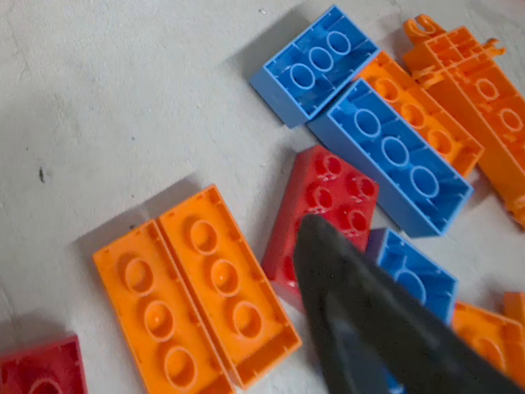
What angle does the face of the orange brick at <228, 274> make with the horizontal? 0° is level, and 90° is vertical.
2 degrees
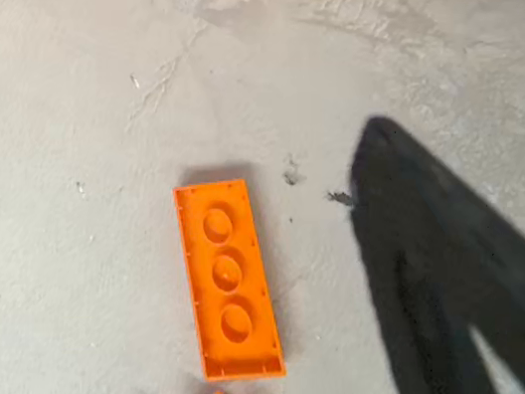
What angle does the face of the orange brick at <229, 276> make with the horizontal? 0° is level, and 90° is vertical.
1 degree
